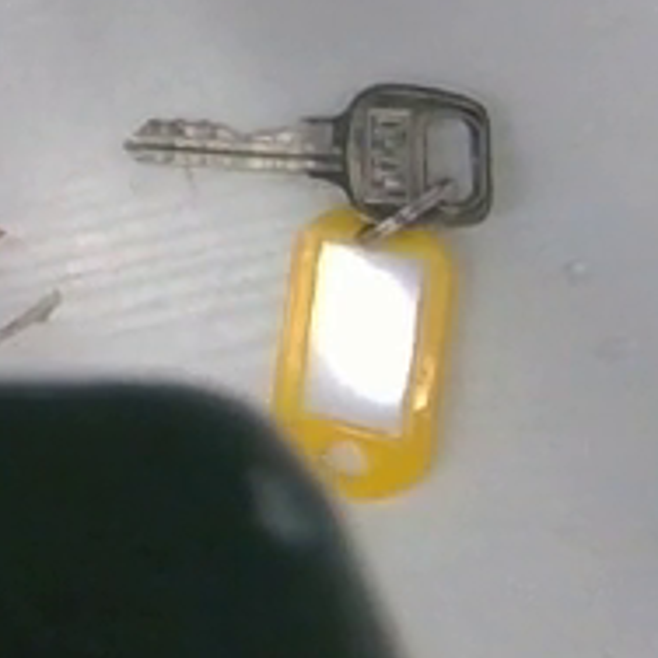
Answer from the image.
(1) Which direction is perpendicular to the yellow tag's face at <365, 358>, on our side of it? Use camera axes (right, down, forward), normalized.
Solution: x=0.00, y=-0.02, z=-1.00
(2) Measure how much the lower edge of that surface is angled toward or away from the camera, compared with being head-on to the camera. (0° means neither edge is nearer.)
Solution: toward the camera by 1°
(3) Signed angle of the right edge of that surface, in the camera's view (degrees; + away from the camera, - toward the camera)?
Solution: 1
